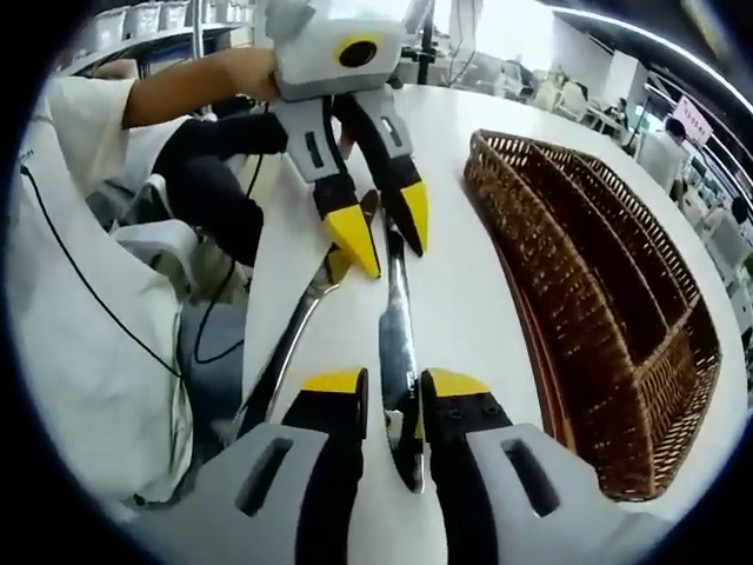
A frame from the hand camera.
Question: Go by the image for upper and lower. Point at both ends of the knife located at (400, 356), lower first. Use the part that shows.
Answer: (405, 493) and (393, 215)

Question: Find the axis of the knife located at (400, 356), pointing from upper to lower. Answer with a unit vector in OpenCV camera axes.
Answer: (-0.01, 0.82, -0.58)

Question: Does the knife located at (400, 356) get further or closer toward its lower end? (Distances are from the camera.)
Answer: closer

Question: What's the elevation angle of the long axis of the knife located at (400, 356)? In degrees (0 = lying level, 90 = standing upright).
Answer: 2 degrees

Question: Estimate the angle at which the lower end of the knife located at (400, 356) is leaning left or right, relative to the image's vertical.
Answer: right by 2 degrees

